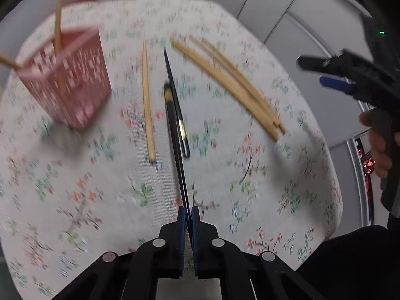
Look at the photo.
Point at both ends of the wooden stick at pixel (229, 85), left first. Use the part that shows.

(170, 41) and (279, 138)

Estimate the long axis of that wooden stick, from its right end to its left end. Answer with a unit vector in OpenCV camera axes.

x=-0.65, y=-0.74, z=0.14

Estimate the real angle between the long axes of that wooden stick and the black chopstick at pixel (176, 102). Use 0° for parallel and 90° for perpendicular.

29°

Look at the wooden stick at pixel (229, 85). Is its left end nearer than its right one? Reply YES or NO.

NO

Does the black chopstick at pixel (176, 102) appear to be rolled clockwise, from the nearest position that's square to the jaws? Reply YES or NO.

NO

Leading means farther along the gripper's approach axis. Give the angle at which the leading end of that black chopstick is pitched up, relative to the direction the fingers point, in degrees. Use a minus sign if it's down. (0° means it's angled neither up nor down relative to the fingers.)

61

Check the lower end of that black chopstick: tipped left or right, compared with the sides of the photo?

Right

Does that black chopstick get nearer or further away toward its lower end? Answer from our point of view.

Nearer

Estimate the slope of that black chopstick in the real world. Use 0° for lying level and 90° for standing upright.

2°

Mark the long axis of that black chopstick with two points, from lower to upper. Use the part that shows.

(188, 157) and (164, 48)

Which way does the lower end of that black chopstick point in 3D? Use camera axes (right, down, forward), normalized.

x=0.22, y=0.91, z=-0.34

